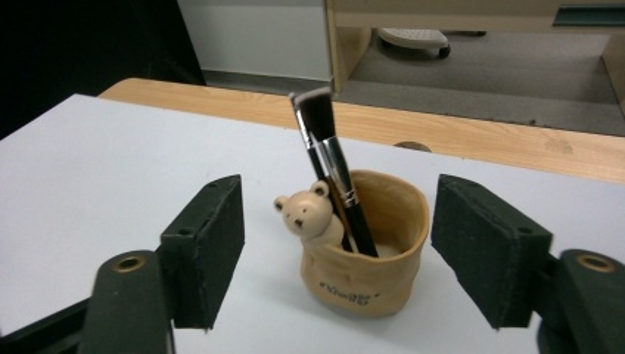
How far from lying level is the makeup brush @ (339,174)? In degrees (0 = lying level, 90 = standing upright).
49°

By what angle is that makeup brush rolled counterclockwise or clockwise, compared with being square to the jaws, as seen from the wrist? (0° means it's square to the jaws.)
CCW by 21°

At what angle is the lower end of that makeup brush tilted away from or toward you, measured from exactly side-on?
away by 6°

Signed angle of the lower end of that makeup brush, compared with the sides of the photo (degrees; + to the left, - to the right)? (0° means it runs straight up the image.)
-20

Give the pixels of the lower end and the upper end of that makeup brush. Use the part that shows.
(370,258) and (309,91)

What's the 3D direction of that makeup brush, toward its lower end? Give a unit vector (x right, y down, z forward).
x=0.35, y=0.93, z=0.08

